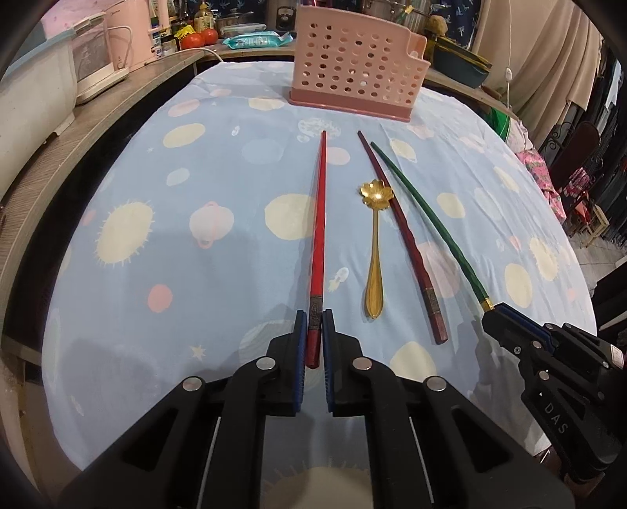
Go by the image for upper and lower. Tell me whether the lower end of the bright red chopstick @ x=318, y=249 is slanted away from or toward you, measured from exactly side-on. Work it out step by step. Ends: lower x=312, y=368; upper x=324, y=130
Axis, upper to lower (right, down, forward): [-0.05, 0.82, -0.58]
Result: toward
